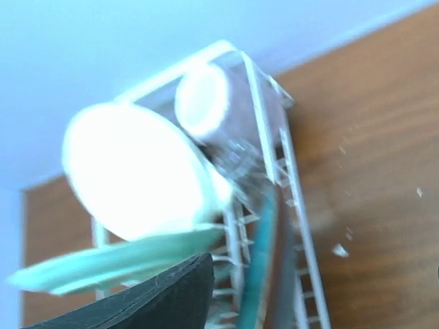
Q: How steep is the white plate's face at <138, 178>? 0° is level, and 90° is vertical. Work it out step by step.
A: Normal (right, down, forward): [-0.45, 0.39, -0.80]
Up: [-0.64, -0.26, -0.72]
Result: 40°.
